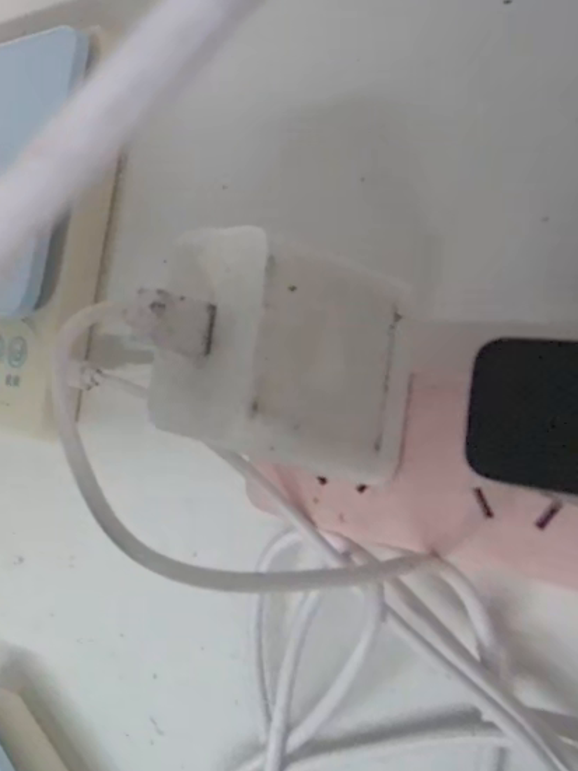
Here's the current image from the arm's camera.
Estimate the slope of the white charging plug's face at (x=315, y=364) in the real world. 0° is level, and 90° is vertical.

88 degrees

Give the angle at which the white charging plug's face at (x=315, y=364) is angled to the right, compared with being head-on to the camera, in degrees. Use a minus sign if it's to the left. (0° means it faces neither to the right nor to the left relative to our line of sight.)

52

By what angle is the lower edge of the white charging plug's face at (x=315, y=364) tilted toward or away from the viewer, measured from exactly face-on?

away from the viewer by 3 degrees

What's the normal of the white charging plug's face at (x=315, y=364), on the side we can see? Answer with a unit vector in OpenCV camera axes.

[0.78, 0.05, -0.63]

